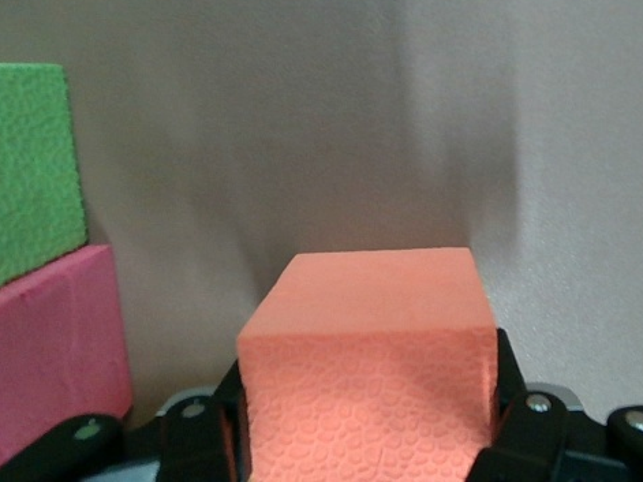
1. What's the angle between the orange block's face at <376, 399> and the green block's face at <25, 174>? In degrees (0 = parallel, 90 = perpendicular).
90 deg
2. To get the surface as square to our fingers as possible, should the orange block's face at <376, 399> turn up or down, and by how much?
turn it down by 5 deg
